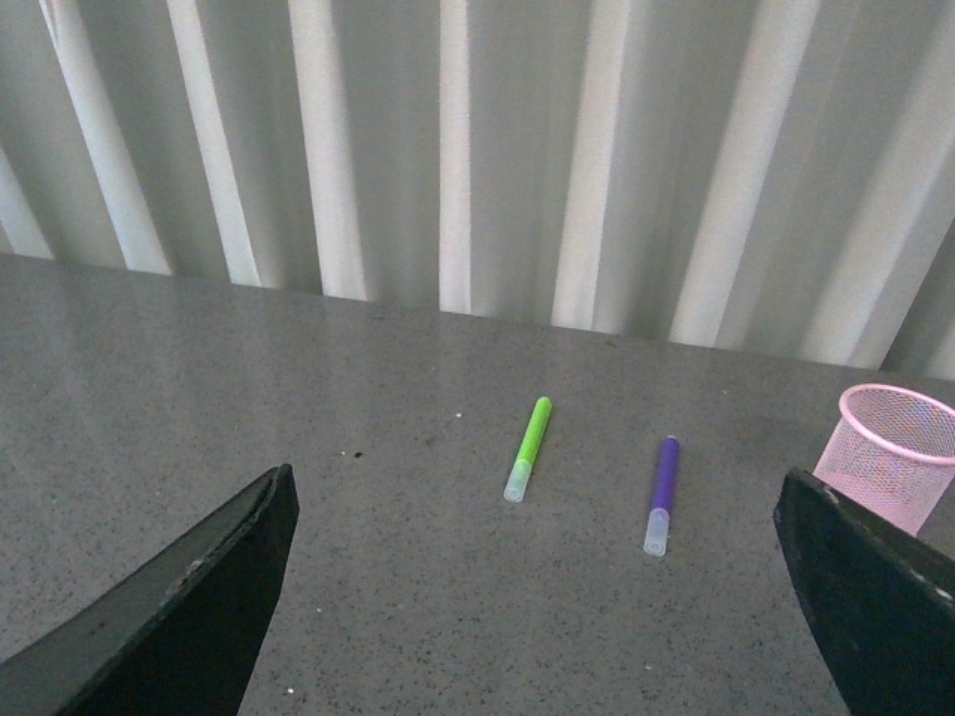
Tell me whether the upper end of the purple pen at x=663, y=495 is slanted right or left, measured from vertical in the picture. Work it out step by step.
Ends: upper x=672, y=436; lower x=653, y=555
Result: right

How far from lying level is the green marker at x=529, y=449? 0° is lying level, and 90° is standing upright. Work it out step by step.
Ends: upper x=547, y=397; lower x=510, y=501
Axis, lower to upper (right, down, forward): (0.29, -0.51, 0.81)
Up: (0.04, -0.86, -0.51)
Result: 2°

